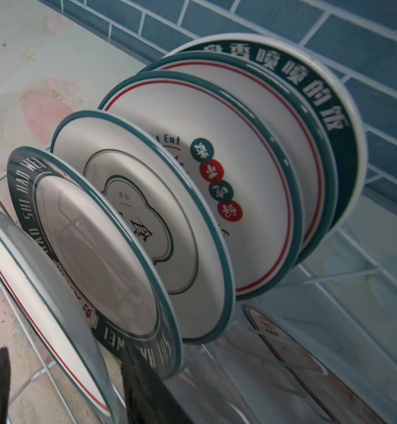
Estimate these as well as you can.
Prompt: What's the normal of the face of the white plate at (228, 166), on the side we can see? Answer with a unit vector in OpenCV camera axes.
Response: (-0.37, 0.43, -0.82)

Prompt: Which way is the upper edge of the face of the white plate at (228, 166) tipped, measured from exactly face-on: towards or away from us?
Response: Towards

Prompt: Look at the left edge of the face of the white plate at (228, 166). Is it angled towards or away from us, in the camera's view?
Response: Away

